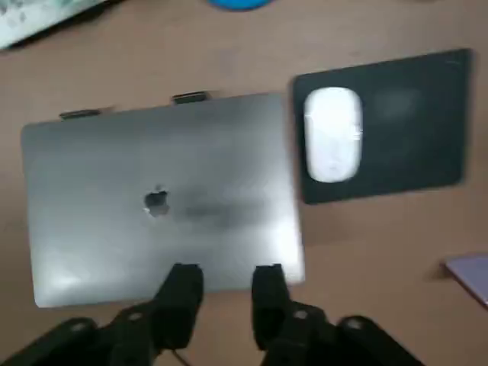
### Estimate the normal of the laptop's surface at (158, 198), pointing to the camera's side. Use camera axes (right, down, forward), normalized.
x=-0.05, y=-0.04, z=-1.00

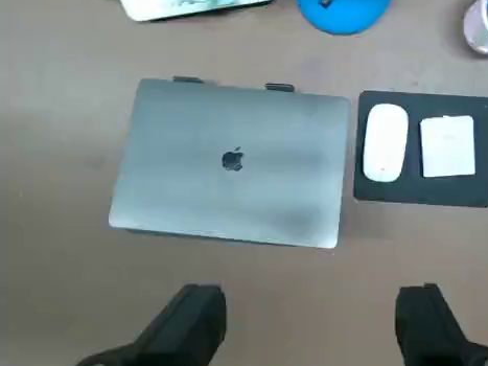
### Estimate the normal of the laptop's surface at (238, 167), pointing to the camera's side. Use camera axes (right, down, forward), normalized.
x=-0.20, y=-0.17, z=-0.96

